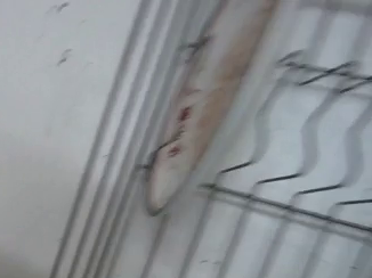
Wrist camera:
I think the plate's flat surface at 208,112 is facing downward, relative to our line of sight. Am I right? No
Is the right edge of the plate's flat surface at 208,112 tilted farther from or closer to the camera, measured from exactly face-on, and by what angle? Farther from the camera by 3 degrees
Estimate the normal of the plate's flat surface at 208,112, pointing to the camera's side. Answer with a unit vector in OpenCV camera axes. x=0.01, y=-0.24, z=-0.97
